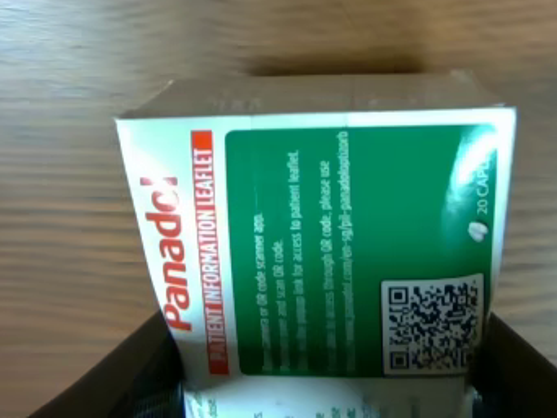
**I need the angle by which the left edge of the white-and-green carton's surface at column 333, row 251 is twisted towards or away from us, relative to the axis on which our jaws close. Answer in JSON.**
{"direction": "away", "degrees": 2}

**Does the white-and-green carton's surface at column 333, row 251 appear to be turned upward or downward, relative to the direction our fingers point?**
Up.

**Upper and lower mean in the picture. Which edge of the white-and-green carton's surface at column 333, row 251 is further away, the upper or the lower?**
Lower.

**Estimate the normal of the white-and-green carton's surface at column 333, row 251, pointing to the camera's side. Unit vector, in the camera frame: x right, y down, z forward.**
x=-0.15, y=0.39, z=-0.91

